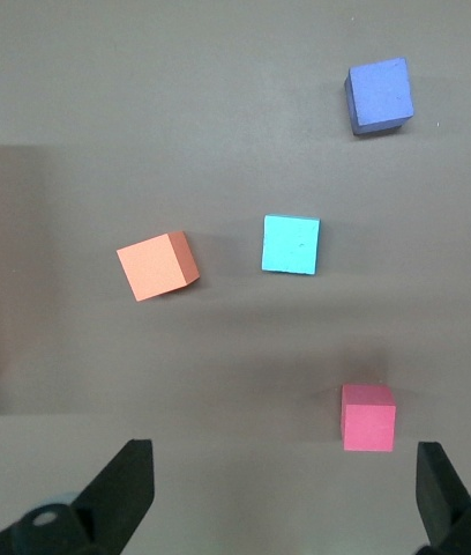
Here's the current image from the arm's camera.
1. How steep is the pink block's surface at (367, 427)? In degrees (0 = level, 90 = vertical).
2 degrees
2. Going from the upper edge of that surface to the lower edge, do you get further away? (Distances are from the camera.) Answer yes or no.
Yes
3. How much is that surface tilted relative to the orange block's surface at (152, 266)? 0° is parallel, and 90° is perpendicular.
3 degrees
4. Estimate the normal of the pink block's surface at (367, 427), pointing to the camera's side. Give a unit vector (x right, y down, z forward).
(-0.20, 0.16, -0.97)
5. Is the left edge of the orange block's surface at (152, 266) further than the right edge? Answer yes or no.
Yes
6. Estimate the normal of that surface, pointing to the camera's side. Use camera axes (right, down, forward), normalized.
(-0.14, 0.14, -0.98)
